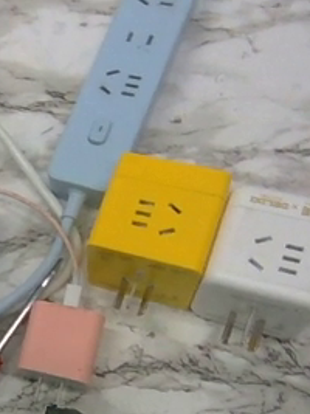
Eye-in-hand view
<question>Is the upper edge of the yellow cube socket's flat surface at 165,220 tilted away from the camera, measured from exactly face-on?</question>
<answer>yes</answer>
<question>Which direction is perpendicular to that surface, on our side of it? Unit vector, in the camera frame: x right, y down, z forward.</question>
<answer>(0.08, -0.47, -0.88)</answer>
